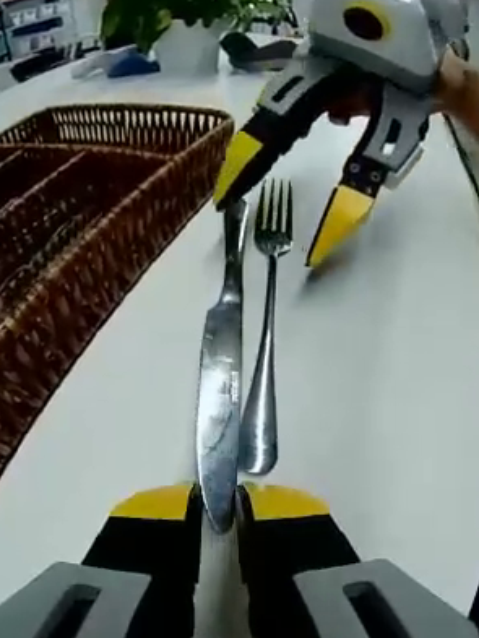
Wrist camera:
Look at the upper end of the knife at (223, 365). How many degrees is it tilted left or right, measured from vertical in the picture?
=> 5 deg right.
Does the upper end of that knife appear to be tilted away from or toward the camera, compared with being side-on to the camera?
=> Away.
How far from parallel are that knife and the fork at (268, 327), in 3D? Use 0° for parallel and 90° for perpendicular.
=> 4 deg.
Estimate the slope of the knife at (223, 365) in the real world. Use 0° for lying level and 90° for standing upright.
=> 1 deg.
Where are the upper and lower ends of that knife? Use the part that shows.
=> (236, 198) and (207, 530)
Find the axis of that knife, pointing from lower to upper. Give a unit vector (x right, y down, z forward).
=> (0.04, -0.79, 0.62)
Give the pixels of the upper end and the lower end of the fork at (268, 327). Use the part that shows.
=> (274, 180) and (254, 473)
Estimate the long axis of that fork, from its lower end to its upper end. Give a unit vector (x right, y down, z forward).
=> (0.10, -0.78, 0.62)
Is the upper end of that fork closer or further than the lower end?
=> Further.
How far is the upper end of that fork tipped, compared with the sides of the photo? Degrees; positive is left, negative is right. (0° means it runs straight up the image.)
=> -4
